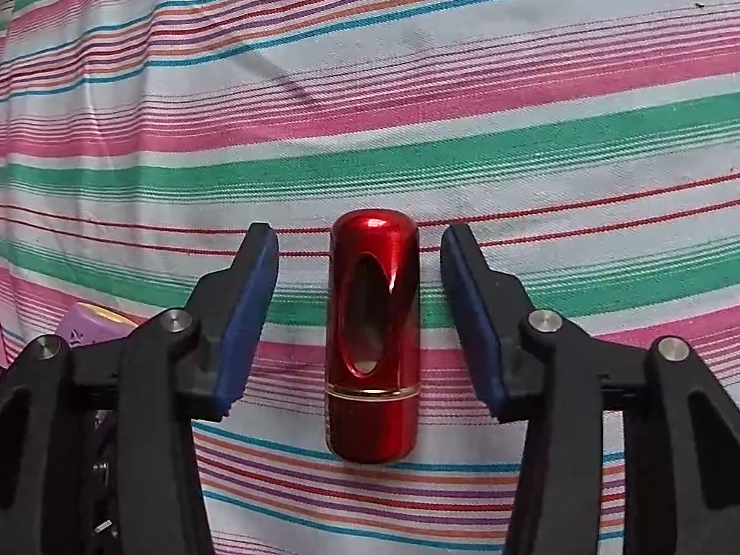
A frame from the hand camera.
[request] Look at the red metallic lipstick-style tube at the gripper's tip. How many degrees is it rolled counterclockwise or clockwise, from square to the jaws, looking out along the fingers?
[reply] 1 deg clockwise
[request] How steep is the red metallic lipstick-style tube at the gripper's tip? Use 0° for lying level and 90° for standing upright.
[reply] 6 deg
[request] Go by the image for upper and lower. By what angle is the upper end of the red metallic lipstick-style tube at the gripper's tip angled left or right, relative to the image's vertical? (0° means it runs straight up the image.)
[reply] 1 deg right
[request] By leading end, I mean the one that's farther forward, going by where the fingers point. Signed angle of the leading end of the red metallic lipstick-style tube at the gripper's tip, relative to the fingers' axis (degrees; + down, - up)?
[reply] -52
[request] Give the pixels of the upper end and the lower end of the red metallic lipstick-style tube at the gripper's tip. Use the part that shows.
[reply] (x=374, y=209) and (x=371, y=464)
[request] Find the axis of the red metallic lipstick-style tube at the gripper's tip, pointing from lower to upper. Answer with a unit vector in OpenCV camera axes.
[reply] x=0.01, y=-1.00, z=0.04
